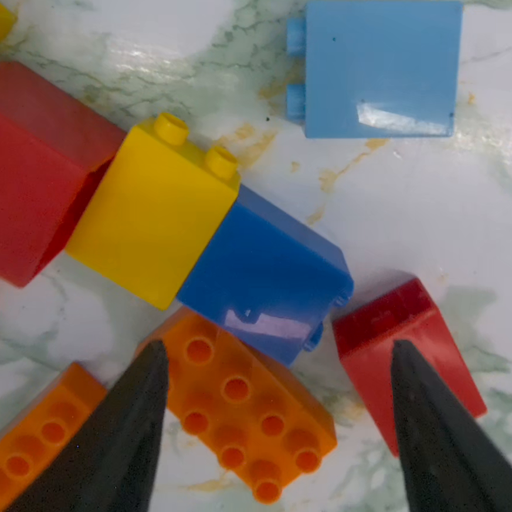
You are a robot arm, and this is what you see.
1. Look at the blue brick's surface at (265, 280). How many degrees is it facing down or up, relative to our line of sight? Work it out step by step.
Normal (right, down, forward): [-0.02, 0.46, -0.89]
Result: Down by 31 degrees
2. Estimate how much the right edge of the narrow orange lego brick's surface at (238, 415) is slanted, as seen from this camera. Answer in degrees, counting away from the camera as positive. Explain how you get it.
Normal (right, down, forward): [-0.03, 0.45, -0.89]
Result: -5
